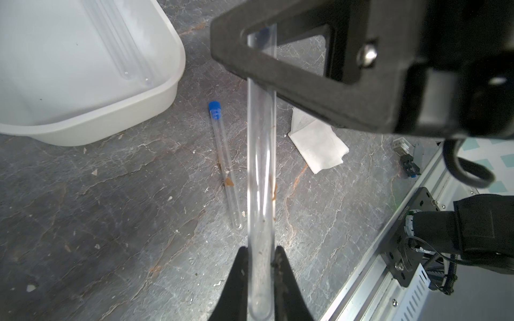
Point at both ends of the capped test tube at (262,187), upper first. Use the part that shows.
(264,78) and (259,320)
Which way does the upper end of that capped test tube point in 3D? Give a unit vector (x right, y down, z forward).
[0.02, -1.00, 0.02]
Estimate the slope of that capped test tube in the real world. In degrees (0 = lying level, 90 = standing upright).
15 degrees.
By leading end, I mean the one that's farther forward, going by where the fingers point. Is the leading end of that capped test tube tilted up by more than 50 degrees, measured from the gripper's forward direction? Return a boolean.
True
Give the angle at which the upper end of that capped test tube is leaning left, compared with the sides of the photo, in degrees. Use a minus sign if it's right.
-1
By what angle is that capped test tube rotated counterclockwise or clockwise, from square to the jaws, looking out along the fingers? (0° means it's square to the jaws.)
2 degrees clockwise.
